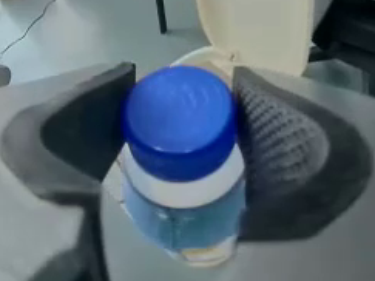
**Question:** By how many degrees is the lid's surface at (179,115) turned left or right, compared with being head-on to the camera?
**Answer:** Left by 7 deg

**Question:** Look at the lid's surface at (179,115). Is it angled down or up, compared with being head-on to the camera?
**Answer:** Up

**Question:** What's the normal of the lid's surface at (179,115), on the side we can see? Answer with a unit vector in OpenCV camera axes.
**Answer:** [-0.09, -0.15, -0.99]

